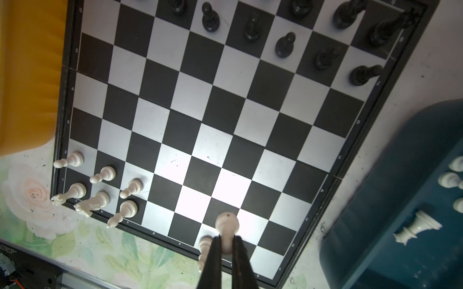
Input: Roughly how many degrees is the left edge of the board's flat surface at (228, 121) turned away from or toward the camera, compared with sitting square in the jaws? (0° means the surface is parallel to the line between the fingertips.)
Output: 6 degrees away.
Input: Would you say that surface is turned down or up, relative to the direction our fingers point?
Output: Up.
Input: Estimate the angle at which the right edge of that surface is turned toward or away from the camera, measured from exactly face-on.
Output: 4 degrees toward.
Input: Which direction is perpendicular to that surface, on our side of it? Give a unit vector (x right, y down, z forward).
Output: x=-0.06, y=0.17, z=-0.98
